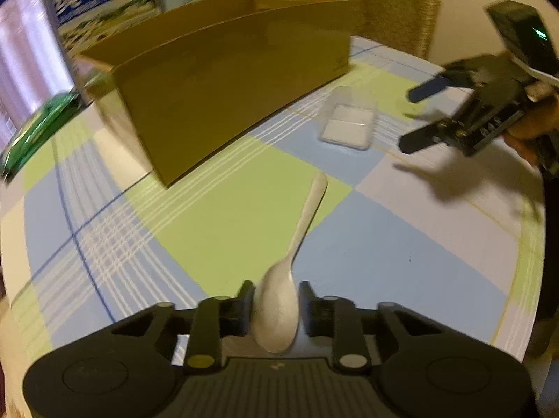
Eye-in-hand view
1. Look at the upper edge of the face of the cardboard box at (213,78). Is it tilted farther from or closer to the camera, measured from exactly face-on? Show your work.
Normal (right, down, forward): [0.74, 0.53, -0.41]
Result: closer
